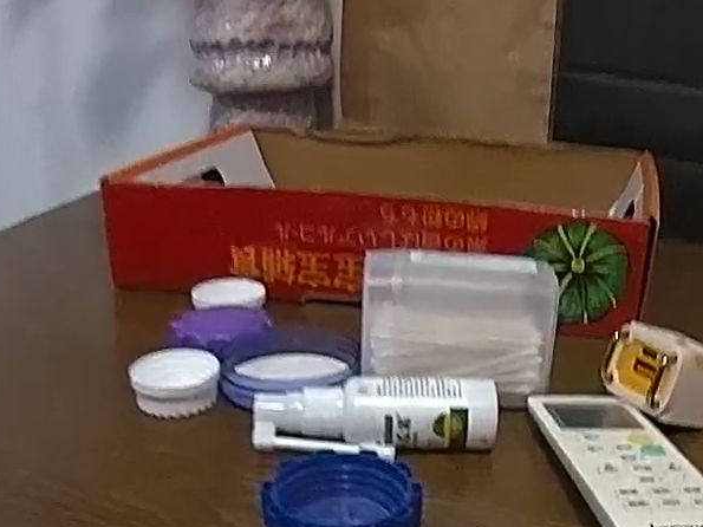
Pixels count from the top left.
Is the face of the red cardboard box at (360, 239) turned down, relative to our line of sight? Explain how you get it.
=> Normal (right, down, forward): x=-0.29, y=0.33, z=-0.90
Result: yes
